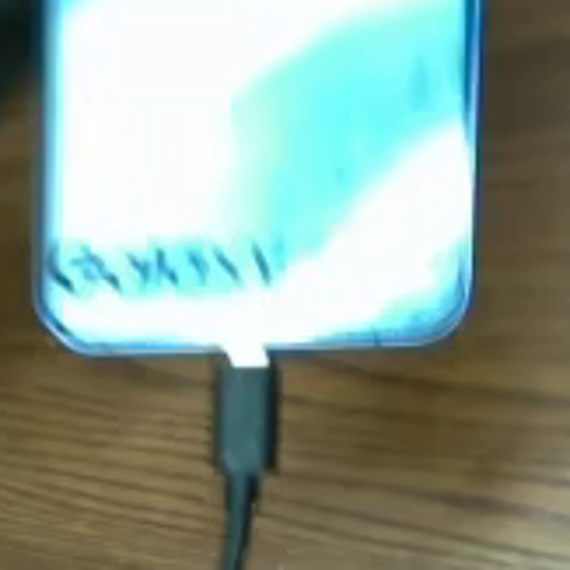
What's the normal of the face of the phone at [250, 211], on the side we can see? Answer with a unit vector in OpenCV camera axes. [-0.15, -0.19, -0.97]
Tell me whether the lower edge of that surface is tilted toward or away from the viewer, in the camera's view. toward the viewer
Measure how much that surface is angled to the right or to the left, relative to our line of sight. to the left by 11°
